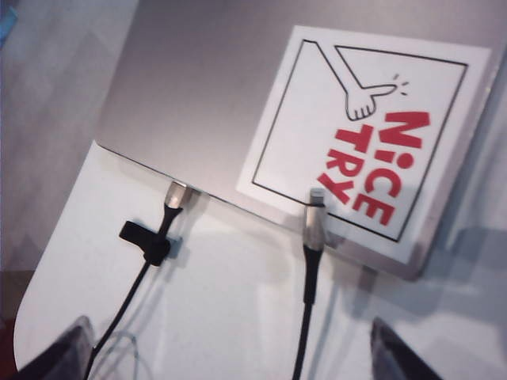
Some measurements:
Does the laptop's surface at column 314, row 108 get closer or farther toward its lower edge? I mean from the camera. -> closer
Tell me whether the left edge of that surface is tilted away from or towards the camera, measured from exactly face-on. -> away from the camera
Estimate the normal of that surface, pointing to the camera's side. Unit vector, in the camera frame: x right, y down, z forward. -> (-0.51, -0.15, -0.85)
